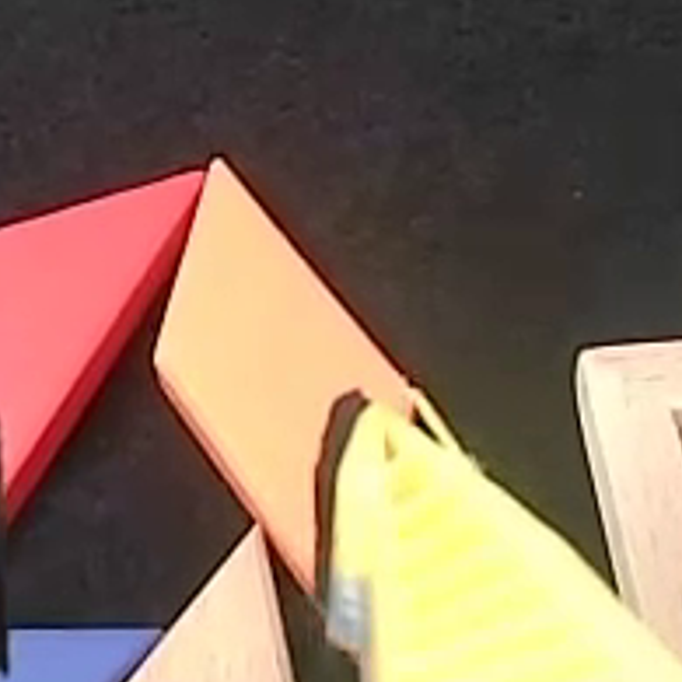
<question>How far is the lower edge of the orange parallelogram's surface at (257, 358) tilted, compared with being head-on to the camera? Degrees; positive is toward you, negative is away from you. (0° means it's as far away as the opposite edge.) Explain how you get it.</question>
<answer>Normal (right, down, forward): [0.00, -0.49, -0.87]
Result: 28</answer>
